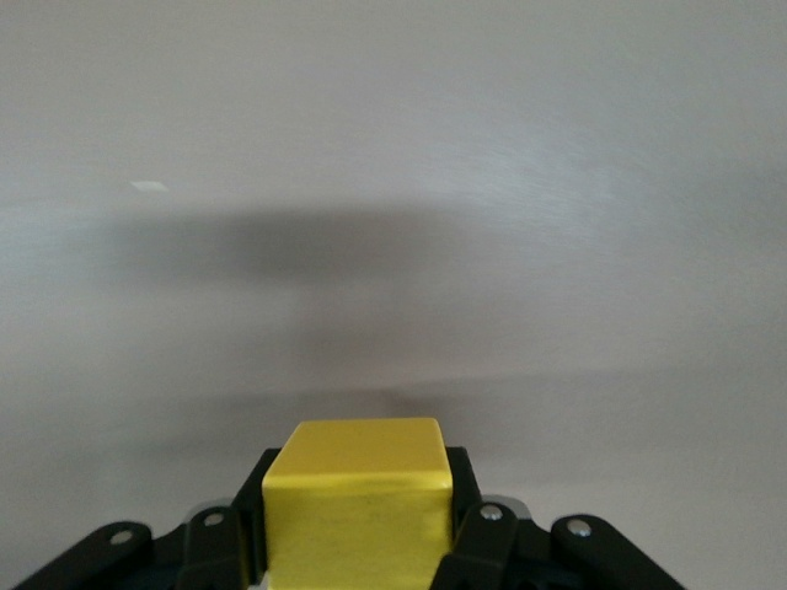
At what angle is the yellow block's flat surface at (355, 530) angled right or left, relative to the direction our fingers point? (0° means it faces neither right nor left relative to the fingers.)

1° left

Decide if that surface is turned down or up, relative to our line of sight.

down

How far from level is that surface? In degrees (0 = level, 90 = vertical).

3°

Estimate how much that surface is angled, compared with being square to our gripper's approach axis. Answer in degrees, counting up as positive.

-4

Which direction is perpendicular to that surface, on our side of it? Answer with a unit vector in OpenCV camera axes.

x=-0.01, y=0.18, z=-0.98

